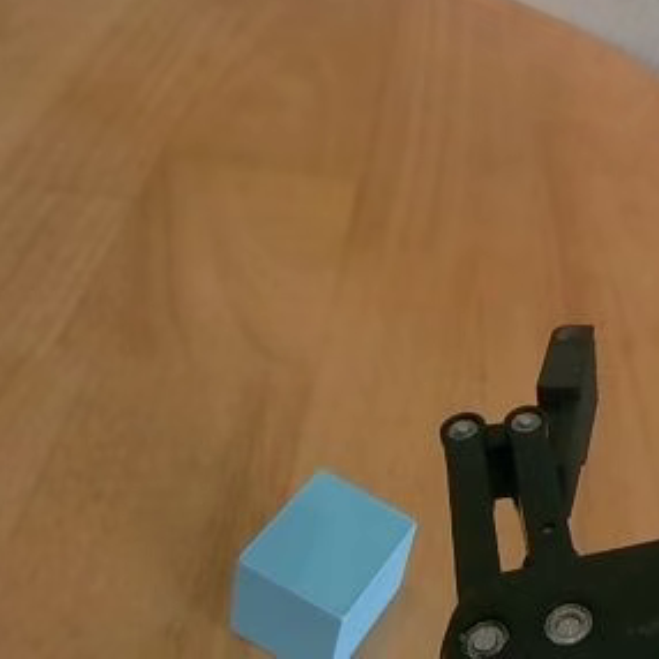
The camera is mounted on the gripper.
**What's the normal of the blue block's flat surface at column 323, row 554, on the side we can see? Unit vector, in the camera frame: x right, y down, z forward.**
(0.08, -0.68, -0.73)

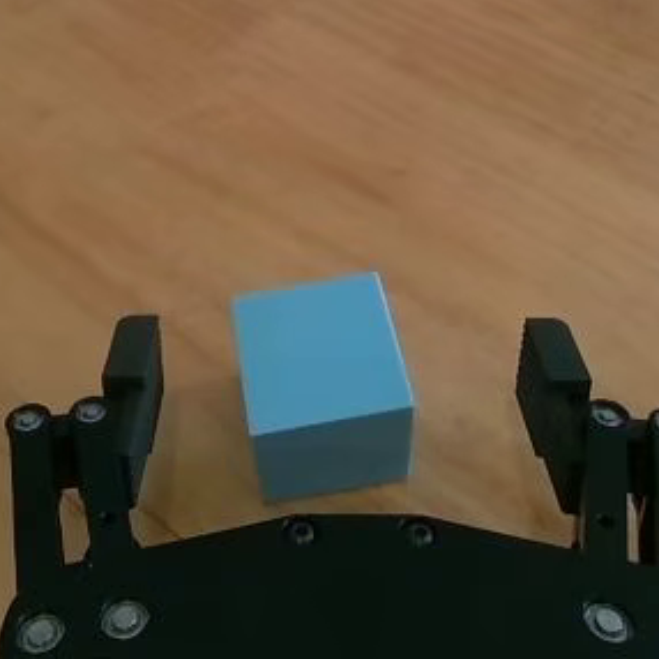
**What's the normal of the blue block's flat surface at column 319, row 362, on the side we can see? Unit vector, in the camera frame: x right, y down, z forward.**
(-0.04, -0.52, -0.85)

